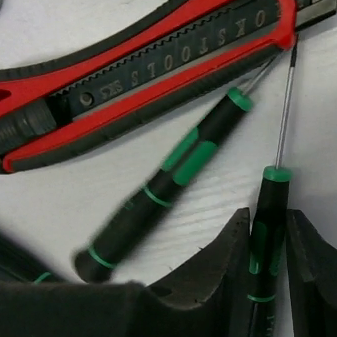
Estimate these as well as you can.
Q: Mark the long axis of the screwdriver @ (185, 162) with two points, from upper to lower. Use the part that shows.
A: (276, 55) and (85, 281)
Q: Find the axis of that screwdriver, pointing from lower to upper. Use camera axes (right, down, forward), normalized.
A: [0.57, -0.71, -0.41]
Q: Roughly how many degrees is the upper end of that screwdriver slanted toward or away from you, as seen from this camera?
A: 25° toward.
